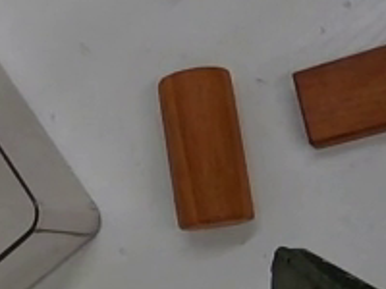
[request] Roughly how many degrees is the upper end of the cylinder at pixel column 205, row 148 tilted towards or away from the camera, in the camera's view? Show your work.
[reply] Ends: upper column 193, row 68; lower column 218, row 227
Axis, lower to upper (right, down, forward): x=-0.16, y=-0.97, z=0.18
Result: 10° away
